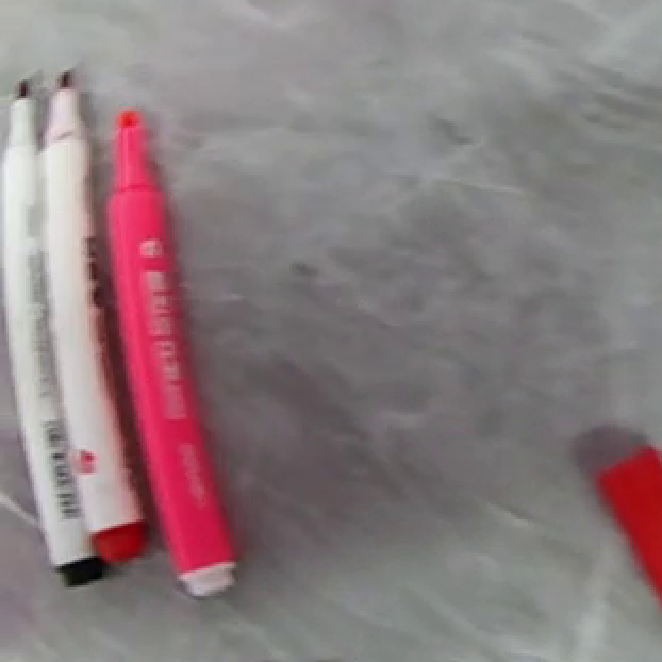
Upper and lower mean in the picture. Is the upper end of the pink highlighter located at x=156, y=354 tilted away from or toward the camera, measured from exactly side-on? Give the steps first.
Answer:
Ends: upper x=129, y=111; lower x=218, y=593
Axis, lower to upper (right, down, forward): [-0.25, -0.94, 0.23]
Result: Away
